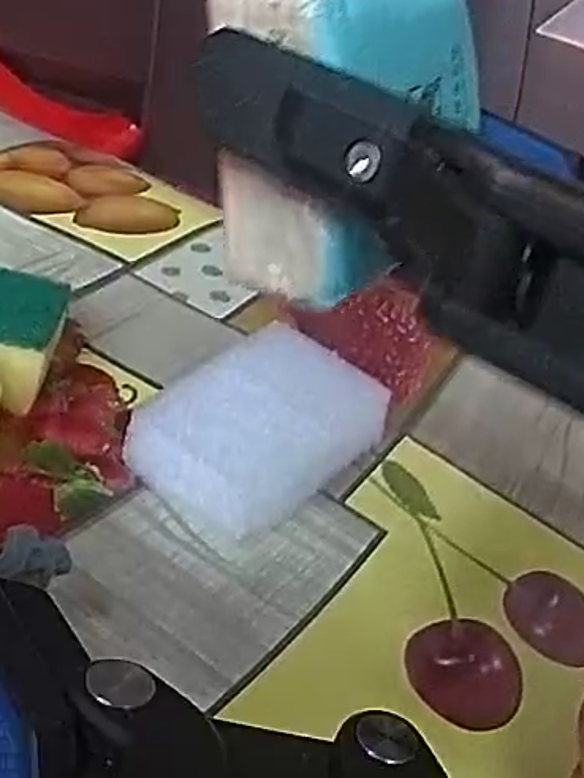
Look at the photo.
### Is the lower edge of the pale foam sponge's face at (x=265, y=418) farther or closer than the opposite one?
Closer

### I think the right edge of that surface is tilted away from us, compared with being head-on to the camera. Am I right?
Yes

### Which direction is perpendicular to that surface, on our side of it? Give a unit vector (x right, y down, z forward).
[0.35, -0.74, -0.57]

